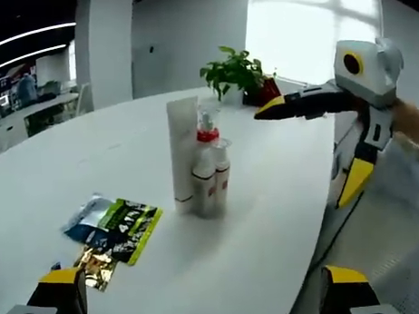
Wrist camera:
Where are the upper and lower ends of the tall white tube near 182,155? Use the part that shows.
183,96 and 183,213
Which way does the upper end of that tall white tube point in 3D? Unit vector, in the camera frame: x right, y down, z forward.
x=0.06, y=-0.91, z=-0.41
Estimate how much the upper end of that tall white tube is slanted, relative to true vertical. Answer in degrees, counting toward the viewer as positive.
-4
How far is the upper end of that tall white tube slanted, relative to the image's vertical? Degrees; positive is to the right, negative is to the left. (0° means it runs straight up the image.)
0
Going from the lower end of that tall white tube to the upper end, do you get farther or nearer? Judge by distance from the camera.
nearer
